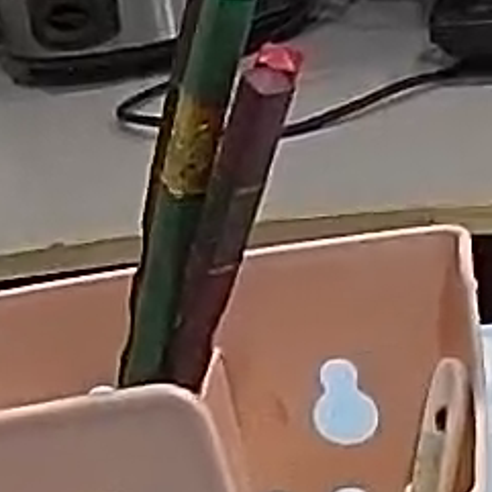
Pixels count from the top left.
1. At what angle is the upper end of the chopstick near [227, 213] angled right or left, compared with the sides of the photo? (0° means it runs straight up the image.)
17° right
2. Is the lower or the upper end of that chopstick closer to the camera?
the upper end
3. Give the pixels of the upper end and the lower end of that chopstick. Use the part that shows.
[282, 44] and [176, 384]
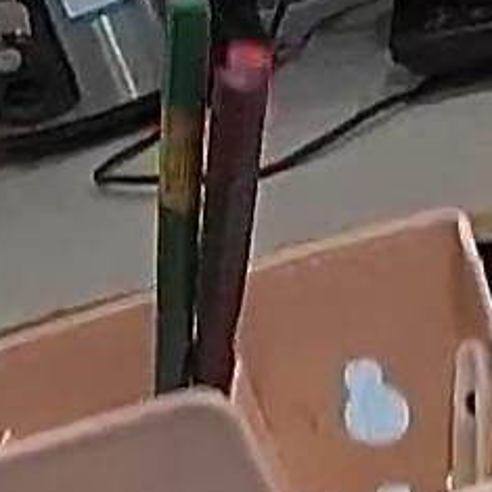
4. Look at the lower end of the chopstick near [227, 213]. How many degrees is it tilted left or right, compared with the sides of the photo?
6° left
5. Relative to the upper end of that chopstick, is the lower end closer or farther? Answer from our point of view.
farther
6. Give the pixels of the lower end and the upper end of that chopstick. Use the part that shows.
[208, 387] and [245, 41]
